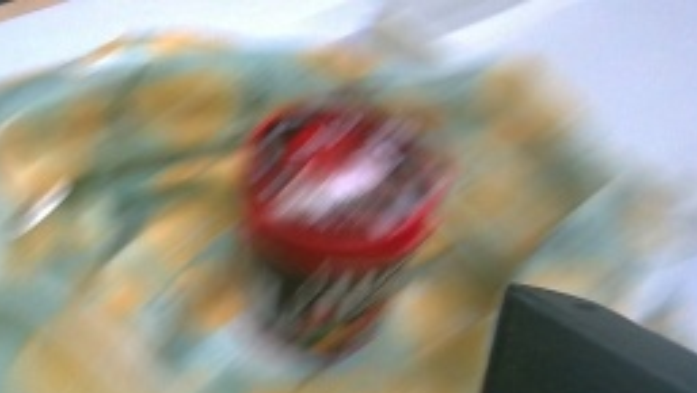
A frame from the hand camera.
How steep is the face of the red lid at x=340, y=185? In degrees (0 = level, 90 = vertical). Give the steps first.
Normal (right, down, forward): (0.06, -0.53, -0.85)
Up: (0.15, -0.74, -0.66)
Result: 17°.
